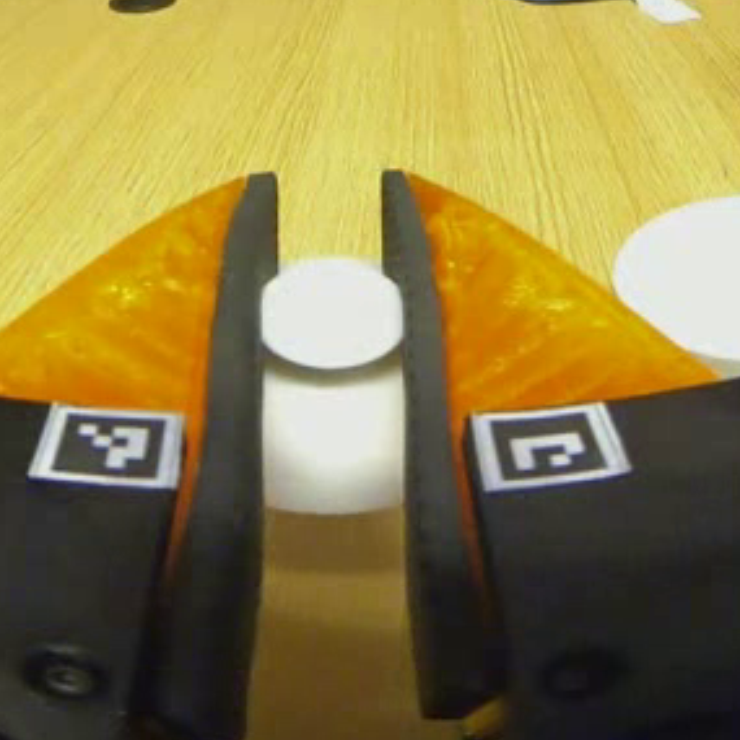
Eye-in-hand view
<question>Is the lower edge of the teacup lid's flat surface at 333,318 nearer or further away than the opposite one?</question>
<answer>Nearer.</answer>
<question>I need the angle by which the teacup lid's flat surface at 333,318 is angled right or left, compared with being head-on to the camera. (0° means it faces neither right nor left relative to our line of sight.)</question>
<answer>3 deg left.</answer>
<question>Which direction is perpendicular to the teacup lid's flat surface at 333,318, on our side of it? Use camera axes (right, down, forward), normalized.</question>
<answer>(-0.02, -0.56, -0.83)</answer>
